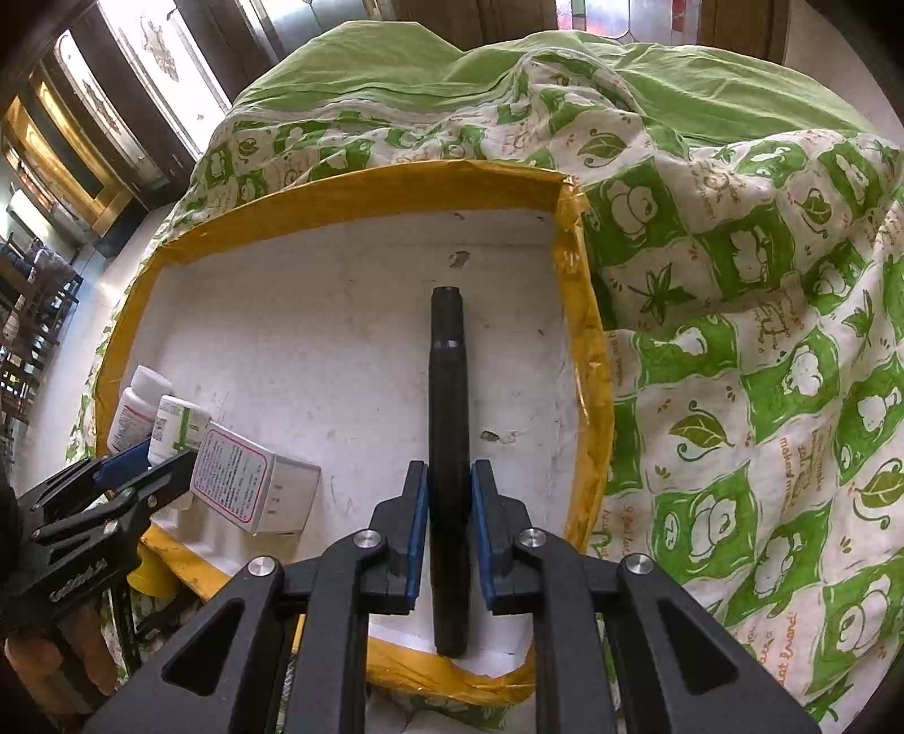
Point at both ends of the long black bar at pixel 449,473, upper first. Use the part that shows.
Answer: 446,286 and 453,658
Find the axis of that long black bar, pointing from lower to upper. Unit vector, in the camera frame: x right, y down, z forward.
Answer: x=-0.02, y=-0.96, z=0.29
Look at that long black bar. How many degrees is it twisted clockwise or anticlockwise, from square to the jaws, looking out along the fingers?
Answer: anticlockwise by 1 deg
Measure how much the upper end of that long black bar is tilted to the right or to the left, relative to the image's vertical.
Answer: left by 1 deg
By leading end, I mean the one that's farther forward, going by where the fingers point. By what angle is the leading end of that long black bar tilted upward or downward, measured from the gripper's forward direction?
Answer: up by 61 deg
